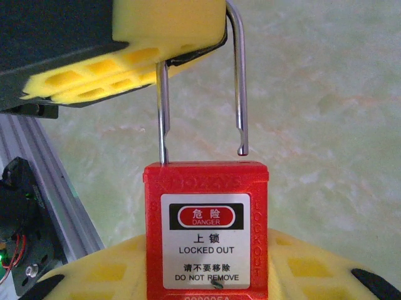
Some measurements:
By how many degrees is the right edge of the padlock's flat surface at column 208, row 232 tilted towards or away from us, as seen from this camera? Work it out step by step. Normal (right, down, forward): [-0.04, -0.04, -1.00]
Result: Towards us by 1 deg.
